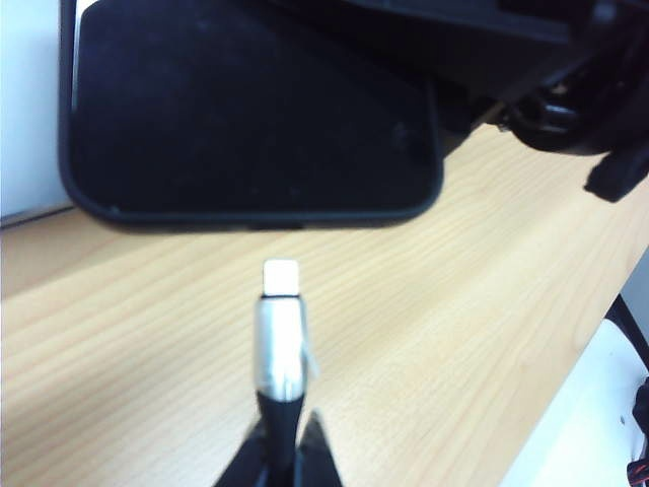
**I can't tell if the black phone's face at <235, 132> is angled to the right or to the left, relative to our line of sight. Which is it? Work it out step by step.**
Normal (right, down, forward): x=0.31, y=-0.23, z=-0.92
Result: right

